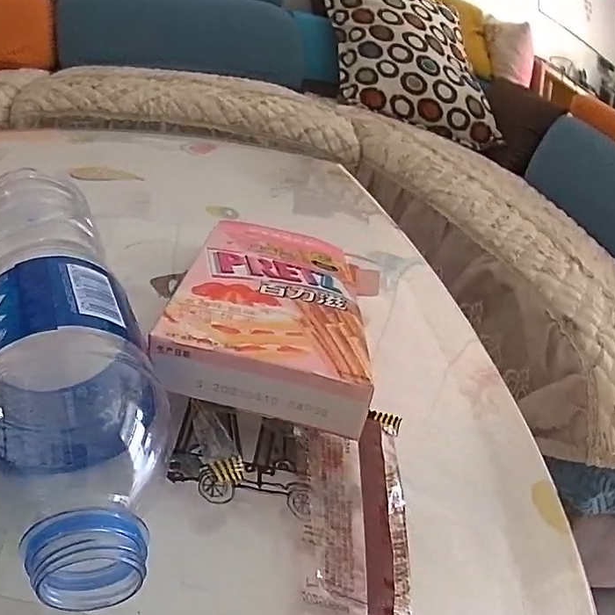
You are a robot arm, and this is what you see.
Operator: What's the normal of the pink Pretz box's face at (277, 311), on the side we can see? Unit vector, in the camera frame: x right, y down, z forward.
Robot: [0.20, -0.91, -0.37]
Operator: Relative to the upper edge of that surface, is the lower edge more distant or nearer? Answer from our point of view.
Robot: Nearer.
